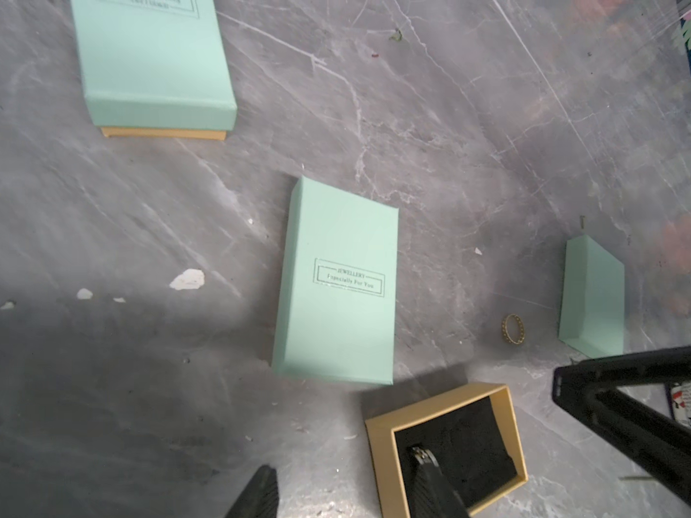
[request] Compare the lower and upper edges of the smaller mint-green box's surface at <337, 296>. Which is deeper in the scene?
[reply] Upper.
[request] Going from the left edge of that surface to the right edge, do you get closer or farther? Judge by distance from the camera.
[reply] Farther.
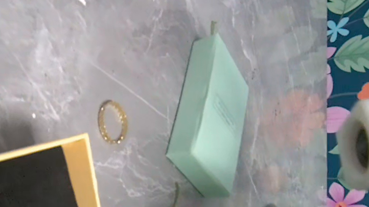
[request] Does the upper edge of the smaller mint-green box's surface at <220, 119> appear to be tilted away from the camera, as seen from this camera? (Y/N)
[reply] Y
